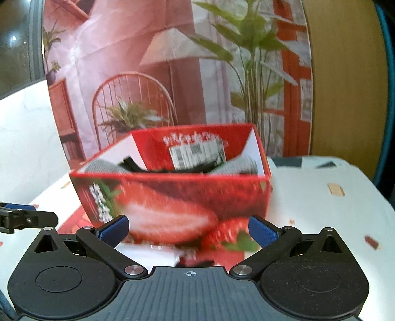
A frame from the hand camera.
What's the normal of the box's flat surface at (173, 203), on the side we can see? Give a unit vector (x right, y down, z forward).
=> x=-0.21, y=0.43, z=-0.88
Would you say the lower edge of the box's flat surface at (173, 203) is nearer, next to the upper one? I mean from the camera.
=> No
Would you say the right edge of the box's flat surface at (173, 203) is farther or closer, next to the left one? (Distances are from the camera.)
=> Closer
